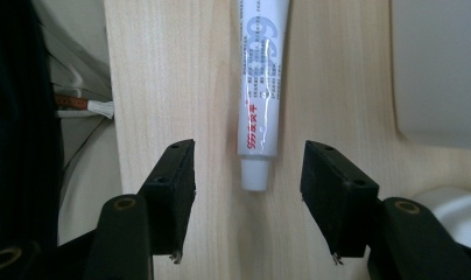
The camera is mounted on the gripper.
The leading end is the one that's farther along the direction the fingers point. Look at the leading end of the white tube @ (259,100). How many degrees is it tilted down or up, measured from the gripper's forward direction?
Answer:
up by 70°
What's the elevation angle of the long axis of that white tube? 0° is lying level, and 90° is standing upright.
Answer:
3°
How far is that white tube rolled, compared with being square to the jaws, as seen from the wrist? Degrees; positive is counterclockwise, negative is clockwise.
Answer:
-4
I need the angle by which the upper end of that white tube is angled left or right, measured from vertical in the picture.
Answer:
right by 4°
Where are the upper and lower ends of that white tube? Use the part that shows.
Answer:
(265,0) and (253,190)
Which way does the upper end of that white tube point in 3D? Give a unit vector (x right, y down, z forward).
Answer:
(0.07, -1.00, 0.03)
